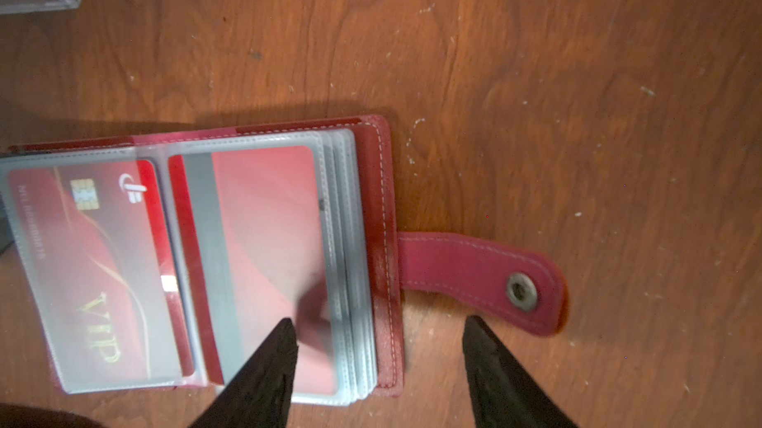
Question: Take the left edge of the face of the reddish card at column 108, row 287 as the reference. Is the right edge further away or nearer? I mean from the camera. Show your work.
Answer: Normal (right, down, forward): x=-0.08, y=0.29, z=-0.95
Result: Nearer

